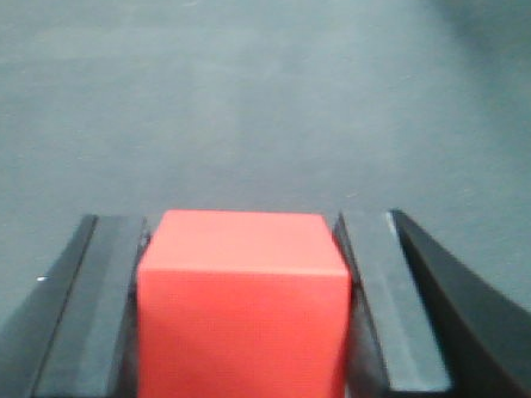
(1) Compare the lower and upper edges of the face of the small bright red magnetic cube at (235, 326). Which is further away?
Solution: The lower edge.
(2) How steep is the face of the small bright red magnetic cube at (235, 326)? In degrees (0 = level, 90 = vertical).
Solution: 65°.
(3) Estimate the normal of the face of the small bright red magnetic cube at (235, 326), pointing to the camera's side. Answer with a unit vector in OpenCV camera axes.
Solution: x=0.03, y=0.38, z=-0.92
